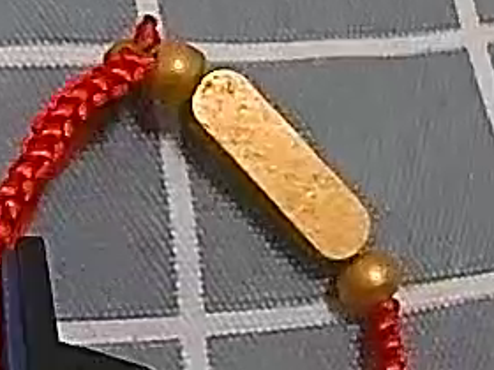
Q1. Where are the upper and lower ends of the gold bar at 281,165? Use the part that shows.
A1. 202,79 and 358,253

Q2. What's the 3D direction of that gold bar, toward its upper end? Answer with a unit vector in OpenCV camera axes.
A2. [-0.67, -0.74, 0.01]

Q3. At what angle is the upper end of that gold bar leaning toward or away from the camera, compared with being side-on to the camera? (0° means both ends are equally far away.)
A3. 0°.

